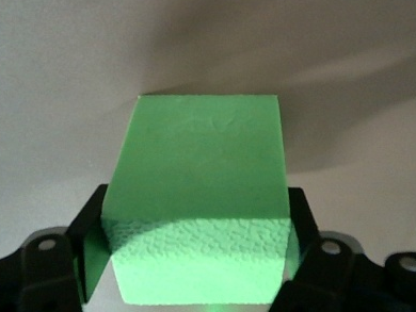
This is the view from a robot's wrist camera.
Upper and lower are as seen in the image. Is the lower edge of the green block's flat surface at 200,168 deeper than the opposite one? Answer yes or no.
No.
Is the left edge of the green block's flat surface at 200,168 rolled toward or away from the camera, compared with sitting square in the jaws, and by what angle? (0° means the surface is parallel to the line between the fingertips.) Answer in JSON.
{"direction": "none", "degrees": 0}
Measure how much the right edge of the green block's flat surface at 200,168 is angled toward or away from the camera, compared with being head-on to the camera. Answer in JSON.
{"direction": "toward", "degrees": 4}
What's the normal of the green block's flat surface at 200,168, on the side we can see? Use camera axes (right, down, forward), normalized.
[-0.04, -0.65, -0.76]
